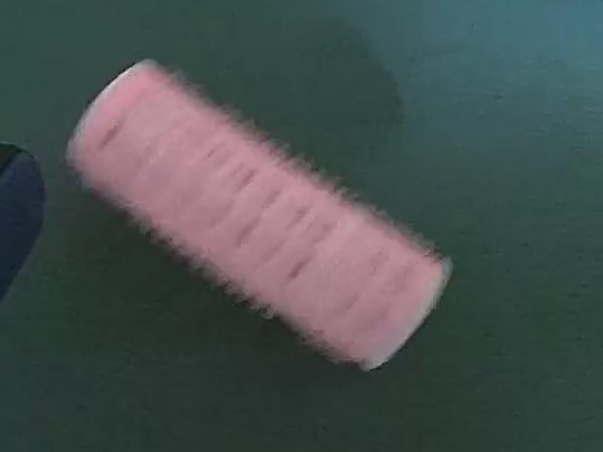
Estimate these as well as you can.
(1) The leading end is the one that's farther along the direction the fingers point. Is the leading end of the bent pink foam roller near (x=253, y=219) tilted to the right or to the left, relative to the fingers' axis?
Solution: to the left
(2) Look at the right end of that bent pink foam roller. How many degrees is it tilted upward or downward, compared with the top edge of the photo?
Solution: 36° downward
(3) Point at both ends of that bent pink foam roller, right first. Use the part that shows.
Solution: (x=417, y=328) and (x=97, y=97)
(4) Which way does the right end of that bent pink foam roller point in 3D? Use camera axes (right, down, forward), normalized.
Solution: [0.81, 0.58, 0.04]
